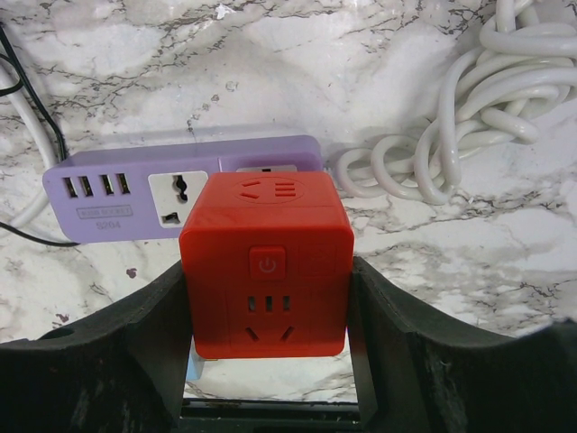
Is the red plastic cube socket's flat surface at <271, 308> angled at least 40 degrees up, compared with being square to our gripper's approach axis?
no

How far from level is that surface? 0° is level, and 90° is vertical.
5 degrees

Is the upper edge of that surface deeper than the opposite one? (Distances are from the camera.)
no

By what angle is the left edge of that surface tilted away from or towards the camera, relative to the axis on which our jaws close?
4 degrees towards

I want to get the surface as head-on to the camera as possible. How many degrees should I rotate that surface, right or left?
turn it 1 degree left

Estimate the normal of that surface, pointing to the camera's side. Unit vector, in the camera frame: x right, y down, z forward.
[0.06, 0.38, -0.92]

